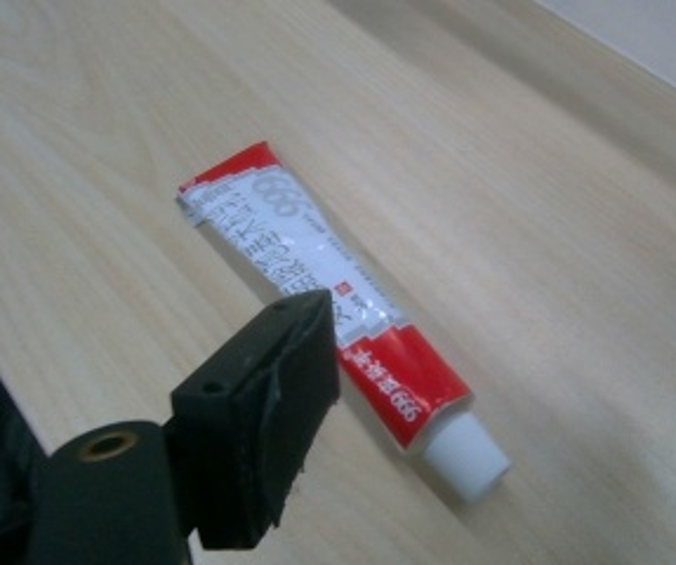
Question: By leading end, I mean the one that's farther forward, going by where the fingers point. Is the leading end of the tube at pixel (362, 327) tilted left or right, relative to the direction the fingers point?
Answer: Left.

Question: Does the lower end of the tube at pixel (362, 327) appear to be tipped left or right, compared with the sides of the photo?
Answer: Right.

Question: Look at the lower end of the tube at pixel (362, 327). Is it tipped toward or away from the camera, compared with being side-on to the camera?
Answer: Toward.

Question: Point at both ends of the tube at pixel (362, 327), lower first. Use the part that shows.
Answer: (494, 485) and (223, 158)

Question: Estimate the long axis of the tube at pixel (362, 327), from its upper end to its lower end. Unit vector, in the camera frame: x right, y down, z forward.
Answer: x=0.53, y=0.65, z=-0.55

